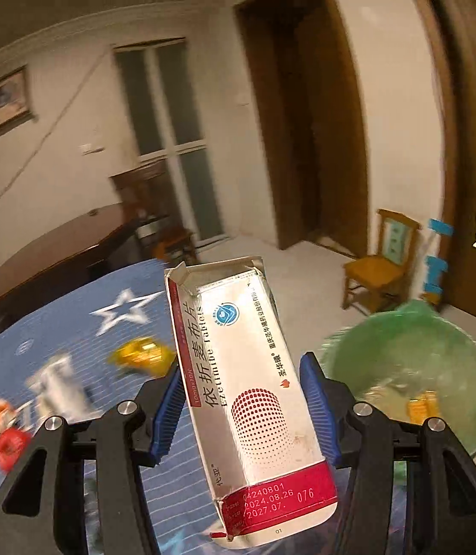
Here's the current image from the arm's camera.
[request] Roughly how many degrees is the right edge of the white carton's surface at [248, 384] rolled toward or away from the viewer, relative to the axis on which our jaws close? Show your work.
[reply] Normal (right, down, forward): (-0.09, -0.61, -0.78)
Line between the fingertips: (1.00, 0.01, -0.02)
Result: toward by 5°
